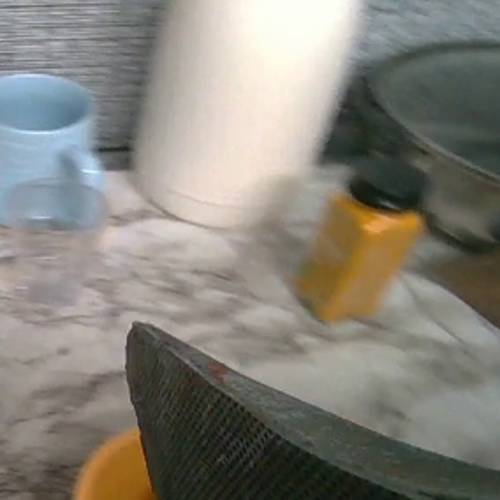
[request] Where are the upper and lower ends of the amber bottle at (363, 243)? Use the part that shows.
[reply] (400, 161) and (328, 322)
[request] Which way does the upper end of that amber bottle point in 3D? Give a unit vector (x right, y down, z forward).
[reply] x=0.24, y=-0.80, z=-0.55
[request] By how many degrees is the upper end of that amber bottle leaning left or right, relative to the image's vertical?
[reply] 24° right.
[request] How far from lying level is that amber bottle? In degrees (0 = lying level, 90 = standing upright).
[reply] 85°.
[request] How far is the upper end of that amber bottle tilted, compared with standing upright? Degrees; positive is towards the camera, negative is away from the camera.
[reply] -3
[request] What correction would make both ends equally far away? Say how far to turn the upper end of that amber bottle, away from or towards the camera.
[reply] Turn it 31° away from the camera.
